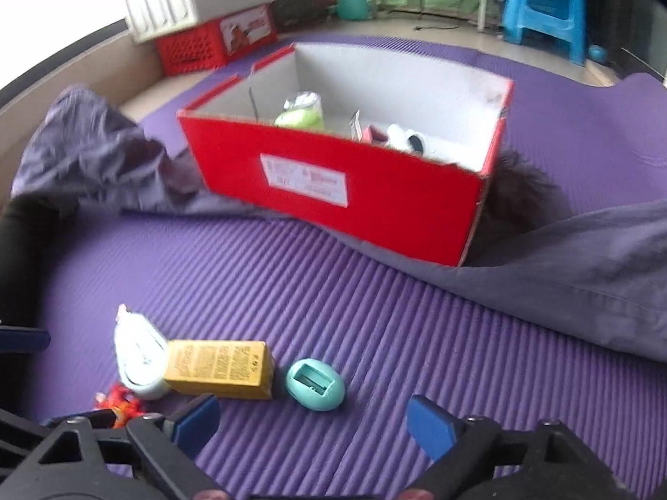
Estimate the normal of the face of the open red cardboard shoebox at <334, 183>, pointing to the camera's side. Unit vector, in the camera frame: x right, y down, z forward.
(-0.48, 0.72, -0.50)
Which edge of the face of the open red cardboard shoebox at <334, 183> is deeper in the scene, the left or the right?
the left edge
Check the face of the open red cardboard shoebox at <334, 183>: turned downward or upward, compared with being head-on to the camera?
downward
